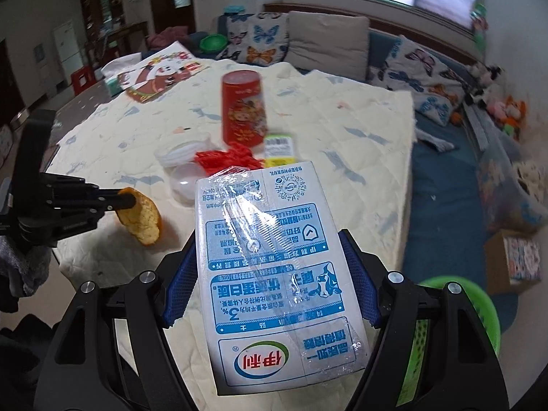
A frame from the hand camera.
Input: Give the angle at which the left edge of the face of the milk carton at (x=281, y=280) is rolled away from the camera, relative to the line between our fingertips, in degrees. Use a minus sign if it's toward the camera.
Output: 1
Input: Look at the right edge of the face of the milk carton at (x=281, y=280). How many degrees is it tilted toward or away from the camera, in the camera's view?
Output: 1 deg away
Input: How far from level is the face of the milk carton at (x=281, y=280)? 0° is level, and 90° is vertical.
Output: 8 deg
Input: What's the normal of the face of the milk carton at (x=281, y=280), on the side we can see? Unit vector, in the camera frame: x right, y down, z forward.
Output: x=-0.01, y=-0.45, z=-0.89
